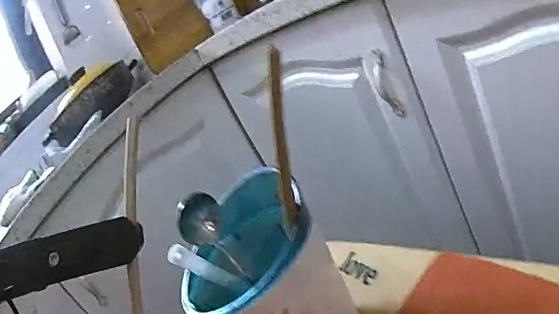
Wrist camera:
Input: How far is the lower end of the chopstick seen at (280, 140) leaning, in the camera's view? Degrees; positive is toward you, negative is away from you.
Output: -24
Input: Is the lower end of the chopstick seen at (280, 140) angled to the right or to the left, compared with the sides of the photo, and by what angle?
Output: 6 degrees right
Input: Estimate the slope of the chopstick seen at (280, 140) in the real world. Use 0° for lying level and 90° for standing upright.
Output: 67 degrees
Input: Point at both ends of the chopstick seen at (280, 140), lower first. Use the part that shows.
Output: (294, 235) and (273, 45)
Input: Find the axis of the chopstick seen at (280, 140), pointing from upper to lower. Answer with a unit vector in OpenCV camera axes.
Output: (0.15, 0.89, 0.43)
